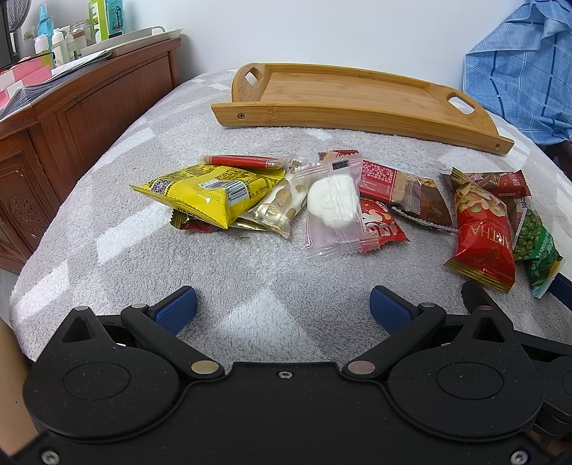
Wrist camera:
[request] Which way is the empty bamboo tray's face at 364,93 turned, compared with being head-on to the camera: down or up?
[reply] up
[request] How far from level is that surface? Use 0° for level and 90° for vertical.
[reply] 6 degrees
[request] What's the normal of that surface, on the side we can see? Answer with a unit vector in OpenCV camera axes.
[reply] [0.02, -0.70, -0.72]
